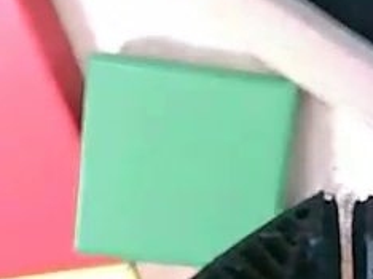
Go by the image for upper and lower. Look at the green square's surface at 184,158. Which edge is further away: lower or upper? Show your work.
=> Normal (right, down, forward): [-0.30, 0.33, -0.89]
Result: lower
